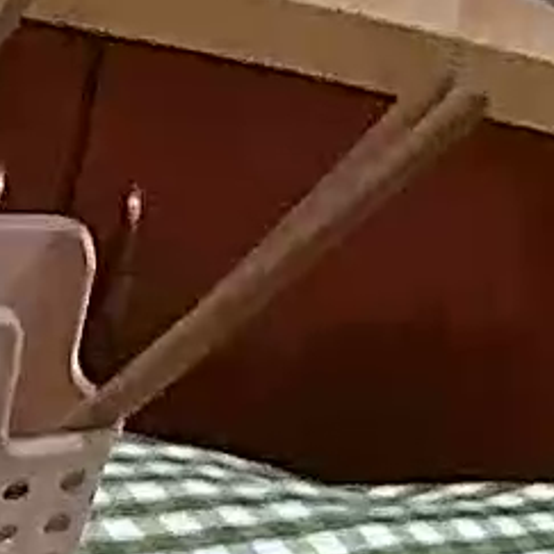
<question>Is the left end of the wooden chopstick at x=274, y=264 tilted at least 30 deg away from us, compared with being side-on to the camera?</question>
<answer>no</answer>
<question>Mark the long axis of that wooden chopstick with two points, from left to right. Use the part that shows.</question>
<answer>x=71, y=440 and x=469, y=82</answer>
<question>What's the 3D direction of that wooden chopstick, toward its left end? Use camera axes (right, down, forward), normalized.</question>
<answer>(-0.73, 0.63, 0.26)</answer>
